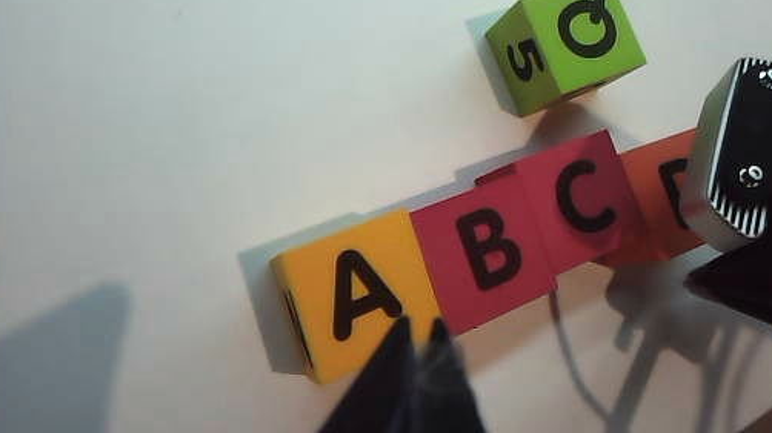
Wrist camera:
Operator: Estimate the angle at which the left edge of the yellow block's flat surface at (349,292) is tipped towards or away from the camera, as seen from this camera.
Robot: towards the camera by 10 degrees
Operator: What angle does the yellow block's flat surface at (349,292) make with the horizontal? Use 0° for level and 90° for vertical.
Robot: 0 degrees
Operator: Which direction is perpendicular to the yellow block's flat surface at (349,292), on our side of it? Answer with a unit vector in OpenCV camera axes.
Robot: (0.22, -0.08, -0.97)
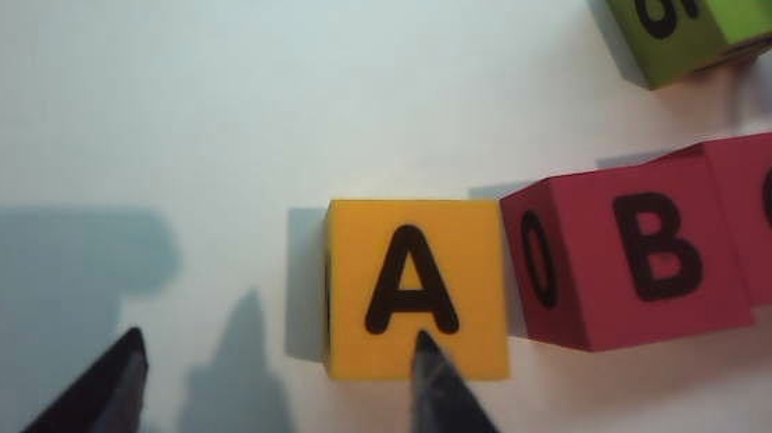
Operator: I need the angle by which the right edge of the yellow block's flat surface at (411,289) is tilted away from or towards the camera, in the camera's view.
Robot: away from the camera by 9 degrees
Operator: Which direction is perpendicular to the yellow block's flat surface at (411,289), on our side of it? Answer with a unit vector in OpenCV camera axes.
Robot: (0.12, -0.11, -0.99)
